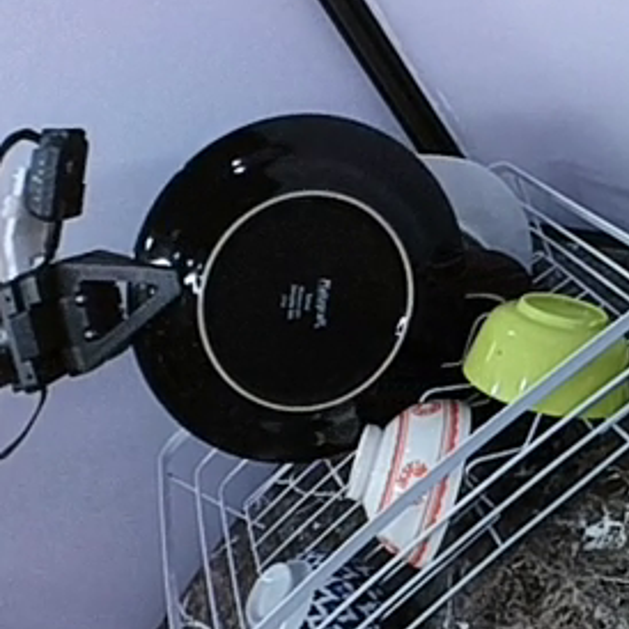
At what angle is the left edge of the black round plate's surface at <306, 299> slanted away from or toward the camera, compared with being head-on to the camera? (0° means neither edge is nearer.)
6 deg toward the camera
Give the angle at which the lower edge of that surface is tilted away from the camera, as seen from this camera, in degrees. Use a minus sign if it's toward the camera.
6
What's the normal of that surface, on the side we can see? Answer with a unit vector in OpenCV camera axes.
x=0.12, y=0.12, z=-0.98
